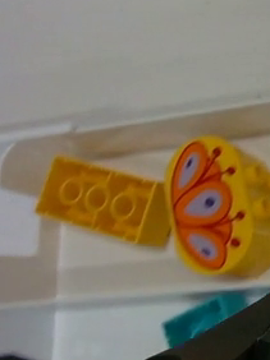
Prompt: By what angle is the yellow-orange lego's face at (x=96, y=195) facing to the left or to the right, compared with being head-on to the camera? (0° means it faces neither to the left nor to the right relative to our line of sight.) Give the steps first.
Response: Normal (right, down, forward): (-0.60, -0.14, -0.79)
Result: 40° left

